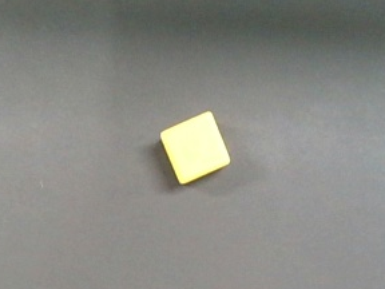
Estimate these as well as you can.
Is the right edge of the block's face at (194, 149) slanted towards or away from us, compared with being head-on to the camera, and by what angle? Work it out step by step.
Normal (right, down, forward): (0.09, -0.08, -0.99)
Result: Away from us by 5°

